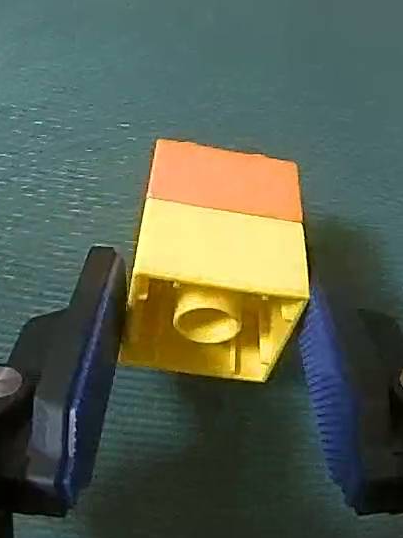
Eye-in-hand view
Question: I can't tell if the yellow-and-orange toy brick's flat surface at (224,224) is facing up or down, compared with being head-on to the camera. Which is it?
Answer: Up.

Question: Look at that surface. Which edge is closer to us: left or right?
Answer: The left edge.

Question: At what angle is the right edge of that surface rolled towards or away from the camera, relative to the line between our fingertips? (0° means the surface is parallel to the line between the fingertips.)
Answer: 7 degrees away from the camera.

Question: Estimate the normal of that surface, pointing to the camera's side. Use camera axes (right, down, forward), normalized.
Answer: (0.13, -0.60, -0.79)

